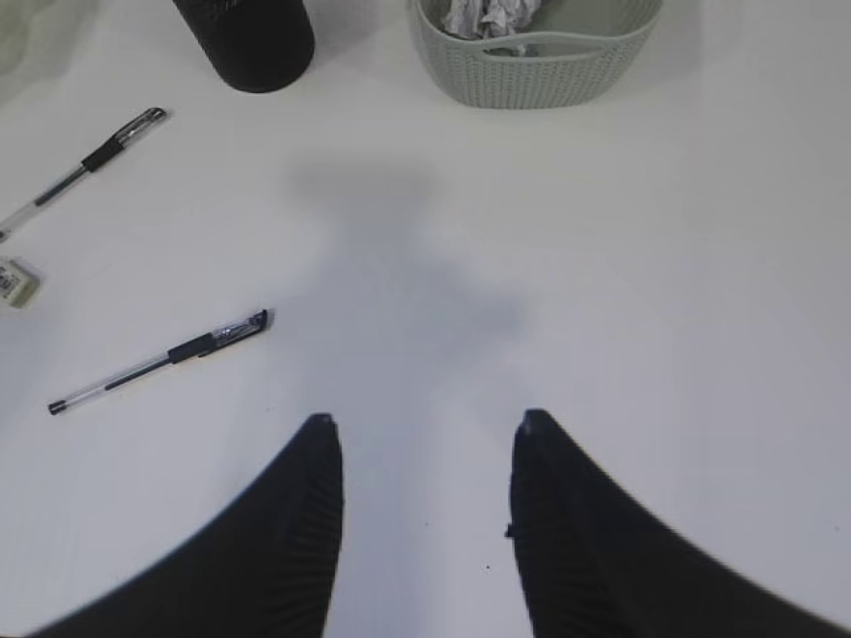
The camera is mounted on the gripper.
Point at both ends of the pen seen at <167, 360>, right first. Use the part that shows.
<271, 317> and <48, 409>

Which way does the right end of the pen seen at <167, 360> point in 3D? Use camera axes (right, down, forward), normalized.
x=0.92, y=-0.38, z=-0.03

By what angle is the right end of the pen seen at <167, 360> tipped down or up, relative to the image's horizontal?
22° up.

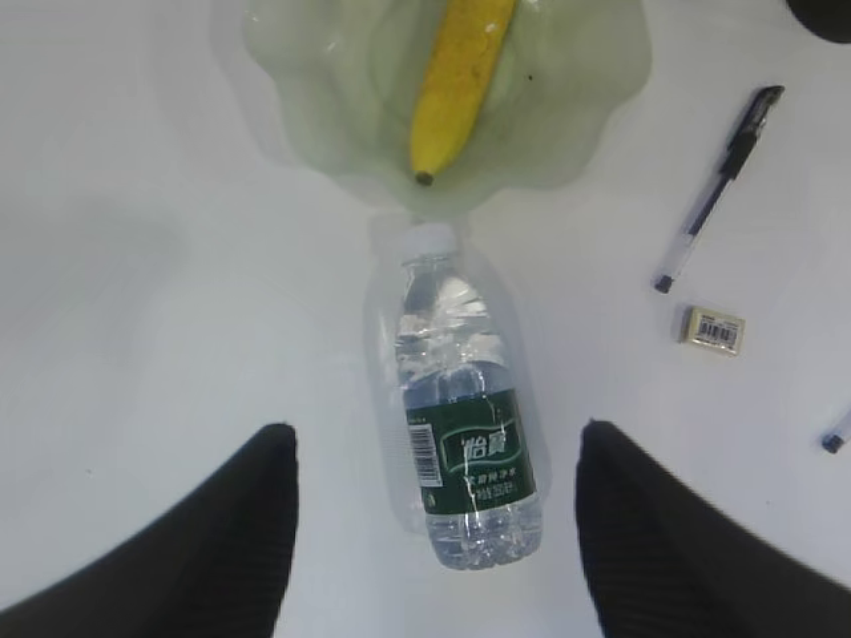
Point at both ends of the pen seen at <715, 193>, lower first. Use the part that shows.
<660, 292> and <775, 84>

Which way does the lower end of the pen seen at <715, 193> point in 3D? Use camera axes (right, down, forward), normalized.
x=-0.49, y=0.87, z=-0.02

